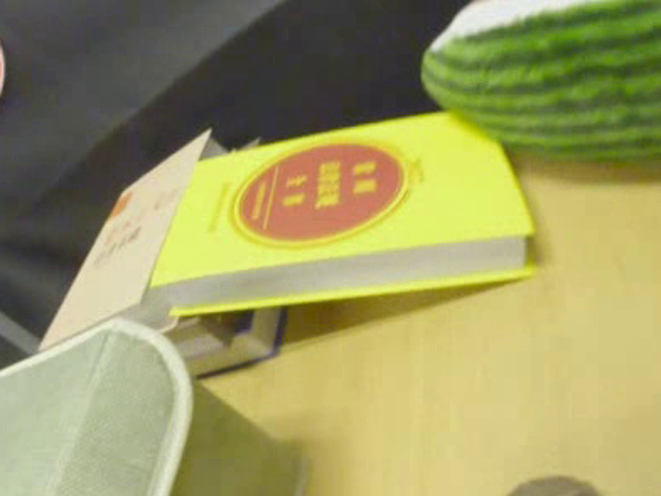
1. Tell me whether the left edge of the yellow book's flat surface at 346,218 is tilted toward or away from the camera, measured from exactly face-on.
Away from the camera
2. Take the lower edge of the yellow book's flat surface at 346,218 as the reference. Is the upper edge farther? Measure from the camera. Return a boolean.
True
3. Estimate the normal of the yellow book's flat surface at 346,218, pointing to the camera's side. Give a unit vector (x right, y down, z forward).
x=-0.24, y=-0.74, z=-0.63
